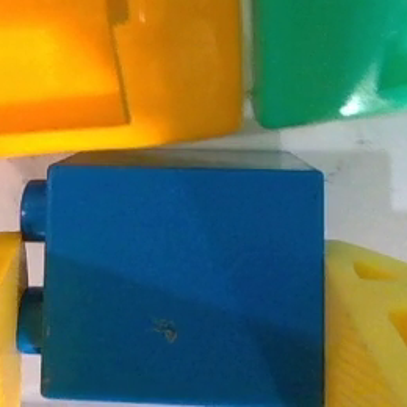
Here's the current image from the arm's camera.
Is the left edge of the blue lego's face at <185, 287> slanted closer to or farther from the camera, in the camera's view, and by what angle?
3° farther from the camera
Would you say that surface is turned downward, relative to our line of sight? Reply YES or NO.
YES
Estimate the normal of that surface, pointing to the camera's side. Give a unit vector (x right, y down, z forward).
x=-0.02, y=0.12, z=-0.99
